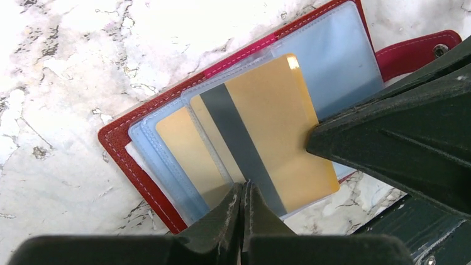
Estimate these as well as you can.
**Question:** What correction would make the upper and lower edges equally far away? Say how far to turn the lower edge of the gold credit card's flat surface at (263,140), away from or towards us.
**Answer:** turn it towards us by 16 degrees

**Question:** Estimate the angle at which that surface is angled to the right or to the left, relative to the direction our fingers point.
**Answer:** right by 12 degrees

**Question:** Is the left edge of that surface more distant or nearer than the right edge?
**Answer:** nearer

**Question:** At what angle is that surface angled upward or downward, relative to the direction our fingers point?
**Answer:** up by 31 degrees

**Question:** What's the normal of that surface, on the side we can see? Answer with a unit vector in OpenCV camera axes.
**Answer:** [0.12, 0.25, -0.96]

